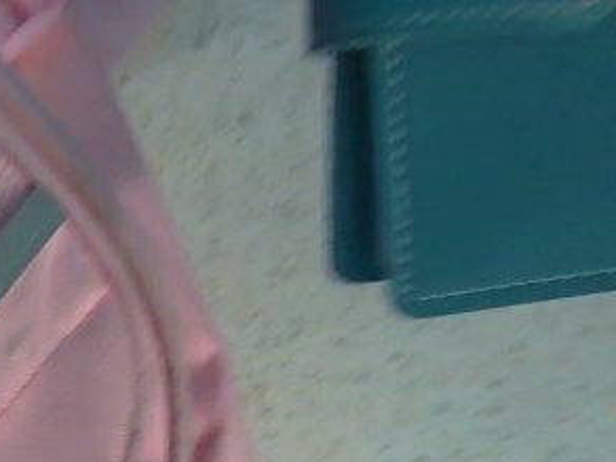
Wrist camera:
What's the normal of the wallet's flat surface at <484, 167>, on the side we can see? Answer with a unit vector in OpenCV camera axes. [0.21, -0.20, -0.96]
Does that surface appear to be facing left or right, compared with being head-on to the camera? Right.
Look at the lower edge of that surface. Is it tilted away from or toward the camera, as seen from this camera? Toward.
